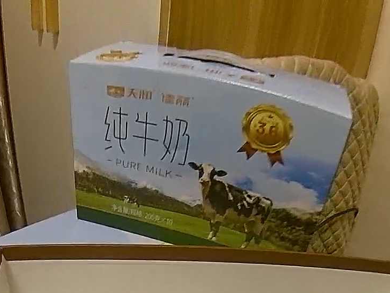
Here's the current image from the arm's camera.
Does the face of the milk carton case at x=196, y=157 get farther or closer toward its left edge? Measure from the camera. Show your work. Normal (right, down, forward): (-0.27, 0.34, -0.90)
Result: farther
